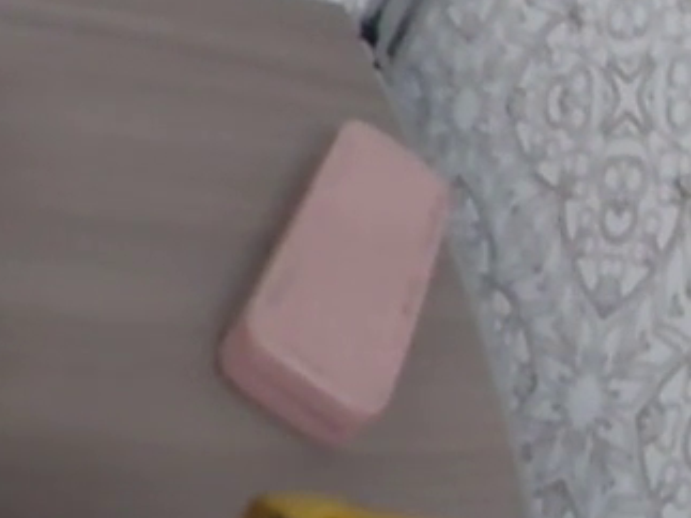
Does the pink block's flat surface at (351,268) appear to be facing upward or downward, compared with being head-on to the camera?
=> up
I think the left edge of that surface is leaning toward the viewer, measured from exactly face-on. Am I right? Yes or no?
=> yes
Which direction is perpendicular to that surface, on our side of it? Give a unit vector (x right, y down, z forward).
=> x=0.48, y=-0.61, z=-0.63
